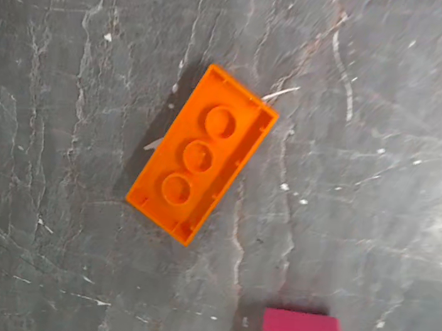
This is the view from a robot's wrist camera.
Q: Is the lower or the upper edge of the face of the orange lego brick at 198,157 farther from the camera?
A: Lower.
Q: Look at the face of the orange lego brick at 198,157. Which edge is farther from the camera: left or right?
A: Left.
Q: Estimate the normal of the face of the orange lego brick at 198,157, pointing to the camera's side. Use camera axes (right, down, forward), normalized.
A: x=-0.17, y=0.20, z=-0.97
